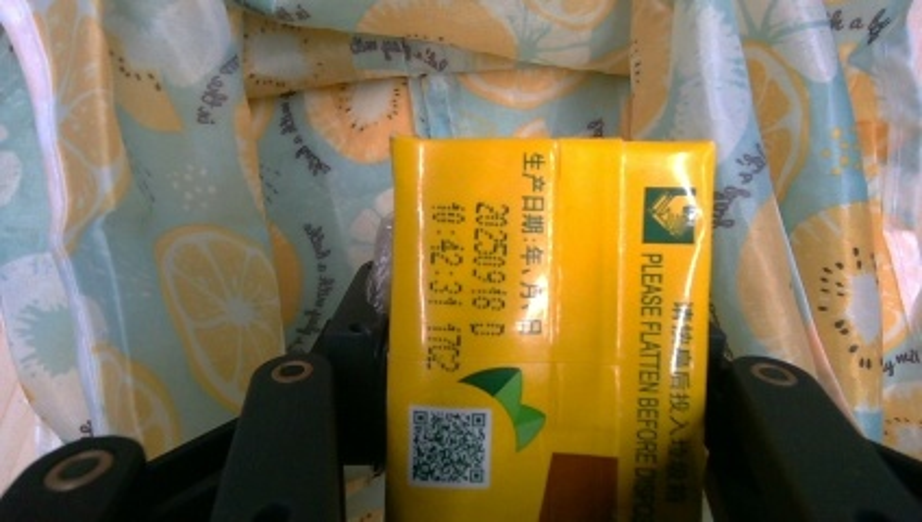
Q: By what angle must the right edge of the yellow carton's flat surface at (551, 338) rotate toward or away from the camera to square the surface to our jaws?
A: 0 deg
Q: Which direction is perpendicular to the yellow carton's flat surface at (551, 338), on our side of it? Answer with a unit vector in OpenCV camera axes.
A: x=0.01, y=0.05, z=-1.00
